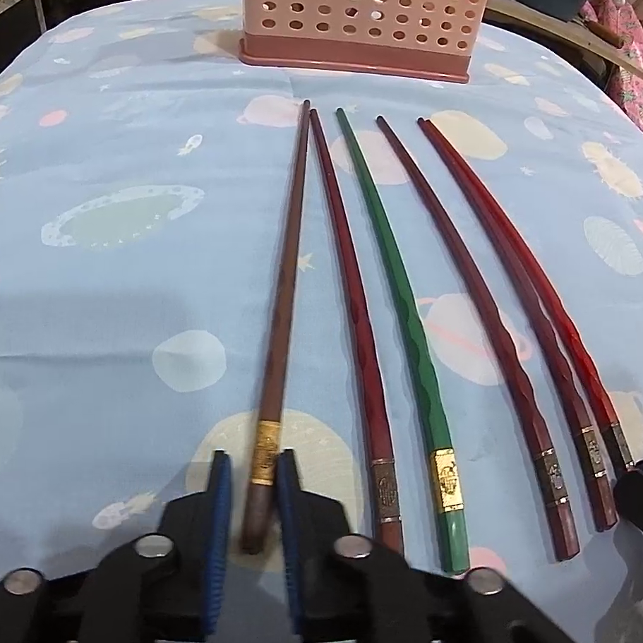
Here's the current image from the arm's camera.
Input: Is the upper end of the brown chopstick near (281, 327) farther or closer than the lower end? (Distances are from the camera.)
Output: farther
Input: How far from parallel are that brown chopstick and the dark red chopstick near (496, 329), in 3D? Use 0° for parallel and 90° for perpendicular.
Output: 16 degrees
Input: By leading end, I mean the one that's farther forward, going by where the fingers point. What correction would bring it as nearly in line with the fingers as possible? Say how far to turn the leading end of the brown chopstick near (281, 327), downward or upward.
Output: turn it down by 45 degrees
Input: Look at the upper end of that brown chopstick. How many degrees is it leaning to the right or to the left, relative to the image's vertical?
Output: right by 7 degrees
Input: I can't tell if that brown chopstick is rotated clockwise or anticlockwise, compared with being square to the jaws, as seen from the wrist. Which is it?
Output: clockwise
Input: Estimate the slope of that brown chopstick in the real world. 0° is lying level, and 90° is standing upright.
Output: 0 degrees
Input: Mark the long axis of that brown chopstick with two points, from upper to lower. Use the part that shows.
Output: (306, 100) and (250, 553)
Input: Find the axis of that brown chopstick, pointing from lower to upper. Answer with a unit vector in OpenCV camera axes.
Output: [0.05, -0.83, 0.56]
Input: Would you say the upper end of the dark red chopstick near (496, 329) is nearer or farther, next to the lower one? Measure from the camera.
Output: farther
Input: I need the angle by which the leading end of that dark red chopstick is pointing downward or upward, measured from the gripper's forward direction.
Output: up by 45 degrees
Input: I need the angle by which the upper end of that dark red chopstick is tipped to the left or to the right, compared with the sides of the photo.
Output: left by 23 degrees
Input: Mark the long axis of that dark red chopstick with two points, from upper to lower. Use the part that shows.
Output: (377, 117) and (569, 558)
